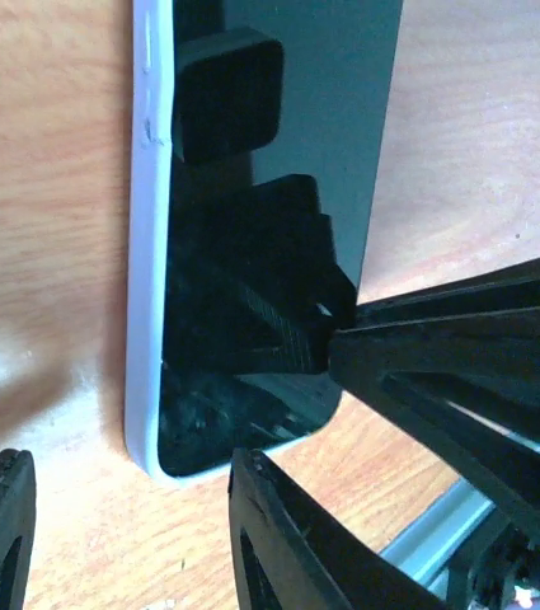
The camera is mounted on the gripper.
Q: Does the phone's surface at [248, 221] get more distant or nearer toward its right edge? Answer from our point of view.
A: More distant.
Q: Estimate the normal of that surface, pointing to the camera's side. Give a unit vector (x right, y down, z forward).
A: [0.76, 0.20, -0.62]
